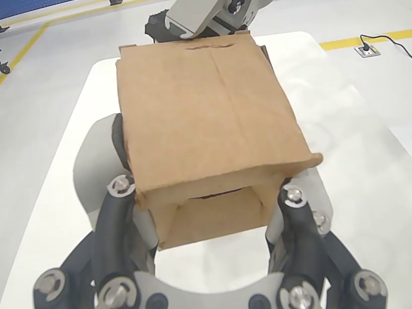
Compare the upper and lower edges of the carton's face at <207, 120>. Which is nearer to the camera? lower
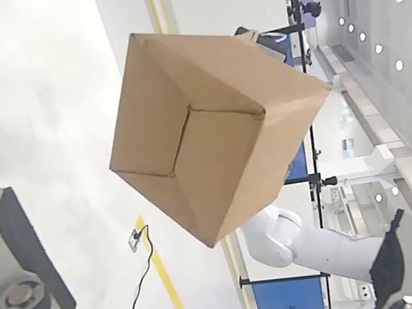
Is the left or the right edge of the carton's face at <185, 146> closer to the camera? right
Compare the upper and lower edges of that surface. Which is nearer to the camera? upper
